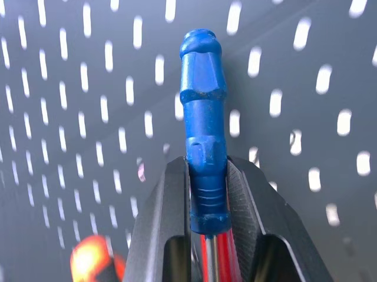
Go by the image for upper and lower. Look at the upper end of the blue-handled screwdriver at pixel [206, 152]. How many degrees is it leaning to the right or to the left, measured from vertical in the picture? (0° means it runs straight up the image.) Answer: 2° to the left
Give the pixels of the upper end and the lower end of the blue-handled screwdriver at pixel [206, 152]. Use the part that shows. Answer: [201, 29] and [211, 280]
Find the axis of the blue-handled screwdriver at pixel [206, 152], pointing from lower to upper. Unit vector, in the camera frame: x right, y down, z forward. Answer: [-0.04, -1.00, 0.01]
